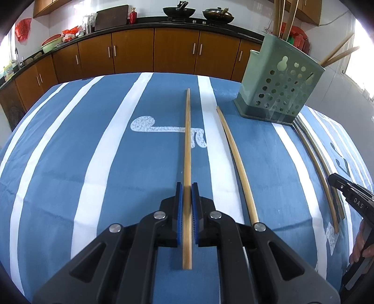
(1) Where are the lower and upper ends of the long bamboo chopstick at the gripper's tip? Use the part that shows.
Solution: column 187, row 269 and column 187, row 88
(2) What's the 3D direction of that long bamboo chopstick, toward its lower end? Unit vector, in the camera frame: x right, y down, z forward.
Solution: x=0.00, y=0.77, z=-0.64
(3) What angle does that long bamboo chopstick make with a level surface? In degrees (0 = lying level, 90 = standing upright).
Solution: 1 degree.
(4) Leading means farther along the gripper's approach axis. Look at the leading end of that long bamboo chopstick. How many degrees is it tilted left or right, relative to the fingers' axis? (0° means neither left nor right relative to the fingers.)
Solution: Right by 1 degree.
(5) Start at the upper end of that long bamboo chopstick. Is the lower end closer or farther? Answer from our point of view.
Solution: Closer.
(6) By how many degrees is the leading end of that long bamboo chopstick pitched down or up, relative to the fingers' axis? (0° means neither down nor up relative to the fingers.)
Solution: Up by 35 degrees.
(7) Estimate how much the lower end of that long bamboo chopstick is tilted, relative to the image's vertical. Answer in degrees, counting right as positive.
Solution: 0
